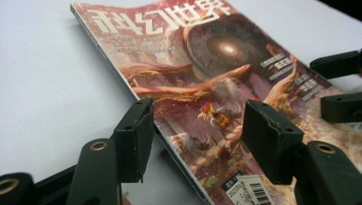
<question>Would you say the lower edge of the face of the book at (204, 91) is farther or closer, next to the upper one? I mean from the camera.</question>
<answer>Closer</answer>
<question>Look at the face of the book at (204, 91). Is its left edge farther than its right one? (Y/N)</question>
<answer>N</answer>
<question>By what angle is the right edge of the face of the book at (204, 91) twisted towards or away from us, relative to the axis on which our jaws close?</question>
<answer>11 degrees away</answer>
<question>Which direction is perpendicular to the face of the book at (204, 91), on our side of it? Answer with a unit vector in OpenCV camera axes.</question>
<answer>[0.18, -0.58, -0.79]</answer>
